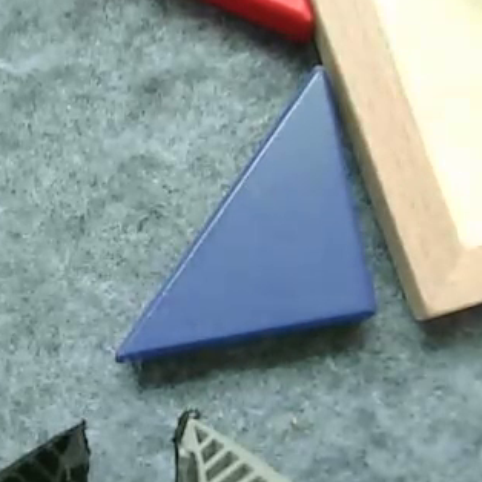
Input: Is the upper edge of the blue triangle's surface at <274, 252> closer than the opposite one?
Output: no
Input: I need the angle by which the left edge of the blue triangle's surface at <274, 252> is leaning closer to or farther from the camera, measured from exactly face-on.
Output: closer to the camera by 4 deg
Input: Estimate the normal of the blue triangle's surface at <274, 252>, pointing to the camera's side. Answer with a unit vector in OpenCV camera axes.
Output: x=0.02, y=-0.24, z=-0.97
